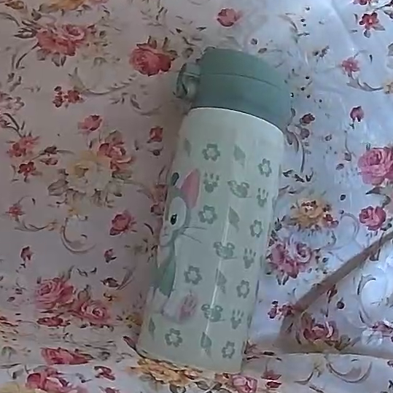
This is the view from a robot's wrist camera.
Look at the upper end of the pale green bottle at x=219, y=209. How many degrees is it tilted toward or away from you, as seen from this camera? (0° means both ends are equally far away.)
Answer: away from me by 7°
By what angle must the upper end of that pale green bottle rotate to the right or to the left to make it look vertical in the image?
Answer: turn it to the left by 12°
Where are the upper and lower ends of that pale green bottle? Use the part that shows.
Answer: x=247, y=52 and x=181, y=366
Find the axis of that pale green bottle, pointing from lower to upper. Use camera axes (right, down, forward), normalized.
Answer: x=0.22, y=-0.97, z=0.13
